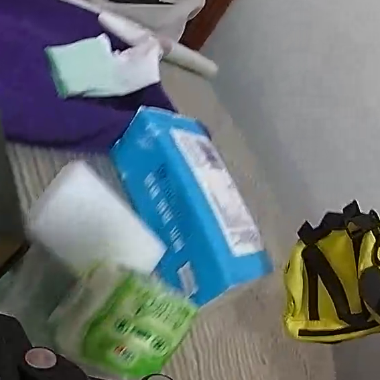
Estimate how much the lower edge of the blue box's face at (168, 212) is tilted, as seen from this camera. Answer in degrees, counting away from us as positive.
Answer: 3
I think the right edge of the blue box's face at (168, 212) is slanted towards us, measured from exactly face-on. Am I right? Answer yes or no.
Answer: yes
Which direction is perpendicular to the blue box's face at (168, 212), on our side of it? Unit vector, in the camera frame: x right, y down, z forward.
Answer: (-0.59, 0.01, -0.80)
